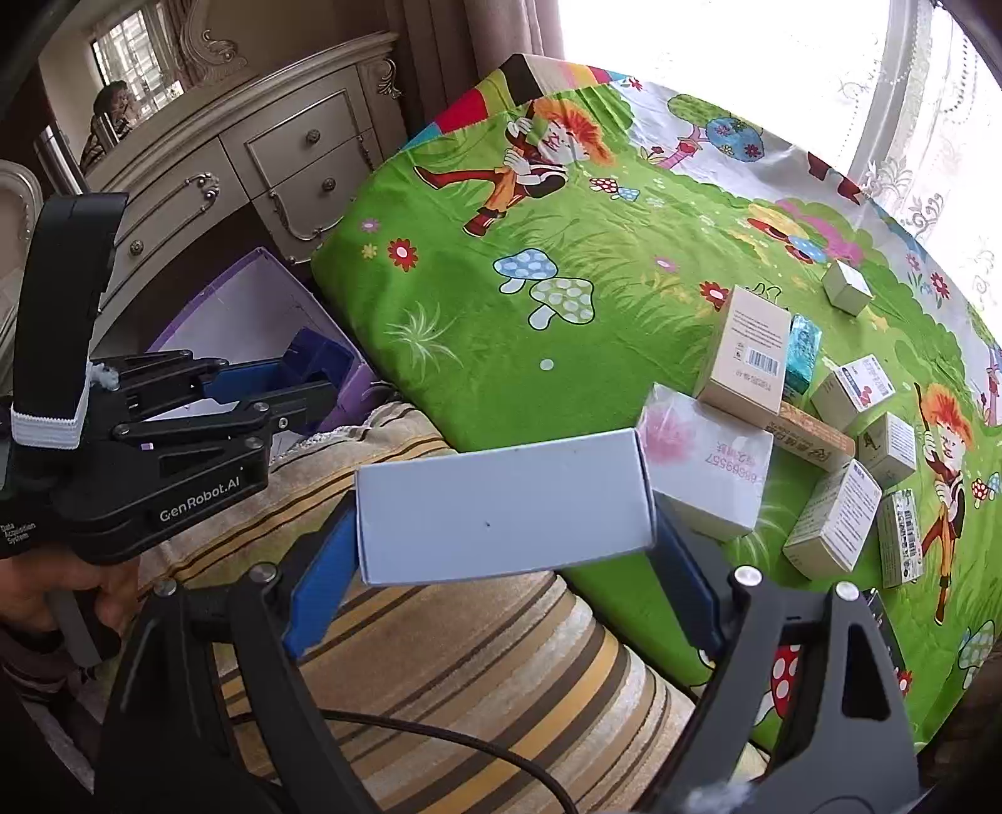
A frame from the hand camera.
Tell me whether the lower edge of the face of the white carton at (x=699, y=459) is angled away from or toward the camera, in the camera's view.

toward

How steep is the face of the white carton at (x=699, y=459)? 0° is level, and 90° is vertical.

1 deg

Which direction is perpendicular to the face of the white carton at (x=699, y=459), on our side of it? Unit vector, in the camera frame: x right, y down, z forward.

[-0.10, -0.47, -0.88]

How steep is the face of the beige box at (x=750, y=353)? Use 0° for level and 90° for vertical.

1 deg

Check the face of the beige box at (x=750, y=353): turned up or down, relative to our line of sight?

up

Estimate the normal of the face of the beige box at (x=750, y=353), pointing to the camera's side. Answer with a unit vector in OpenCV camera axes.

[-0.10, -0.47, -0.88]

